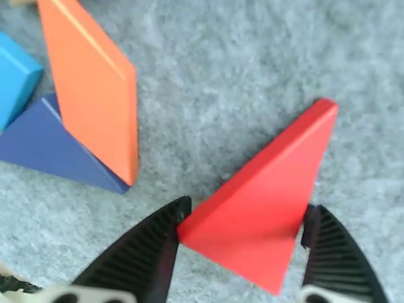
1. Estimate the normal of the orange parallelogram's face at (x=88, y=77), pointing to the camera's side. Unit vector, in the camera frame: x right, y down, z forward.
x=-0.18, y=0.54, z=-0.82
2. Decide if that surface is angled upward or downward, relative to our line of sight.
down
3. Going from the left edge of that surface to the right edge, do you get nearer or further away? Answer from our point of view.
nearer
